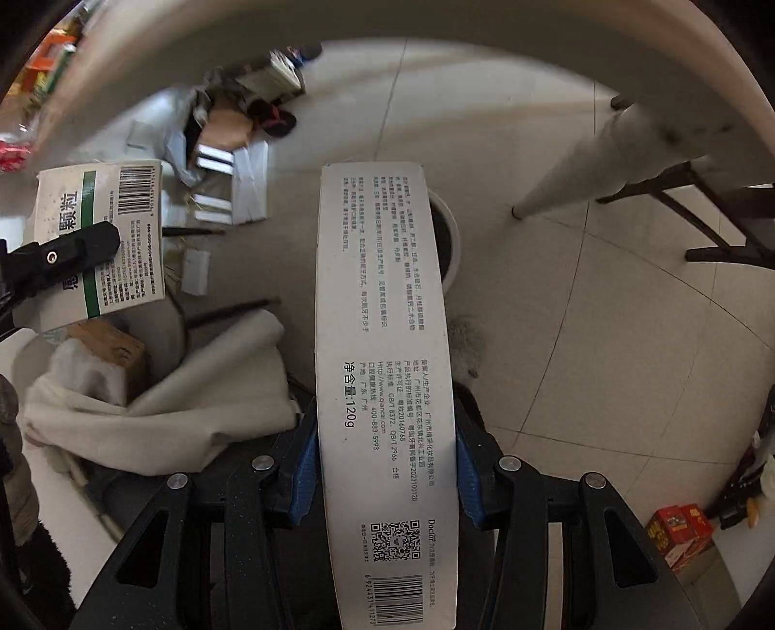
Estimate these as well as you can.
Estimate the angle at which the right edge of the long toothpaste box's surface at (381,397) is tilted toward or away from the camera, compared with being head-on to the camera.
away by 4 degrees
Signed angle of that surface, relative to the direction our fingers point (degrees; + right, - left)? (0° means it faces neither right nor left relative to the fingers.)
5
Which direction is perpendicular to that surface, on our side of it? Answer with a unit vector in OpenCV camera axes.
[0.08, -0.24, -0.97]
